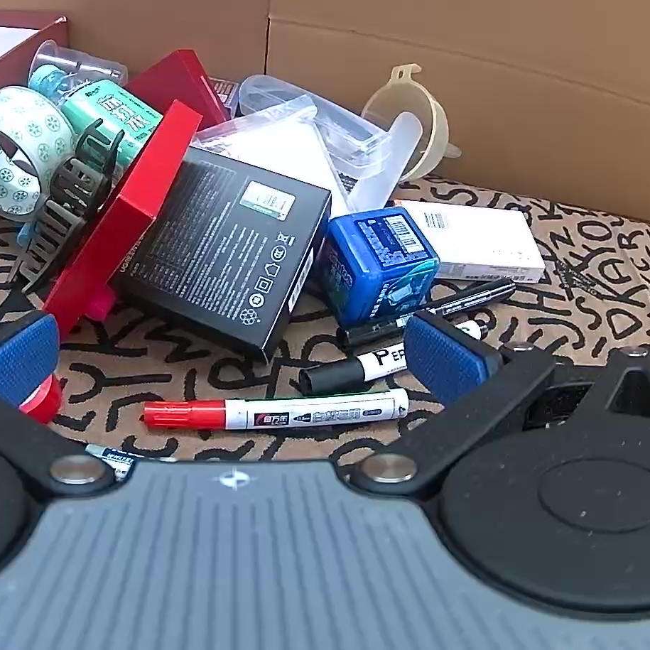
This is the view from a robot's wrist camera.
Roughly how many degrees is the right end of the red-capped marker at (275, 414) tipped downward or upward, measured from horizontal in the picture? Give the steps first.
Ends: right (409, 405); left (141, 414)
Result: Upward by 2°.
